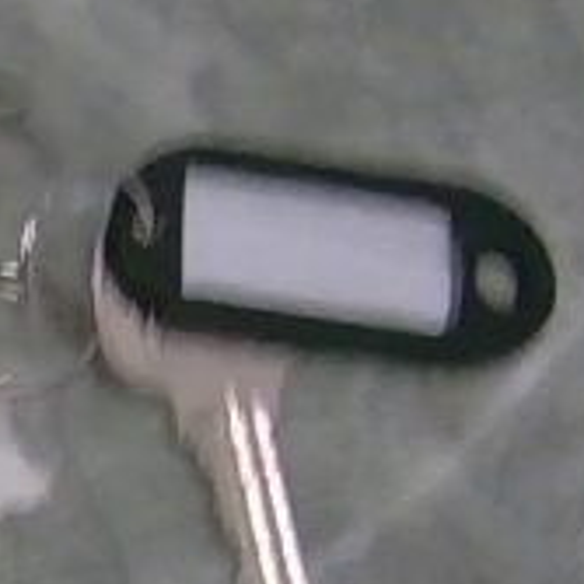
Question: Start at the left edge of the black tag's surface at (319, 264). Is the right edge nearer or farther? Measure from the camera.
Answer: farther

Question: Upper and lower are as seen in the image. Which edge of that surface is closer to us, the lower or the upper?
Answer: lower

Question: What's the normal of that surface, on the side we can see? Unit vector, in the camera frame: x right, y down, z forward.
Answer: x=0.48, y=-0.39, z=-0.79

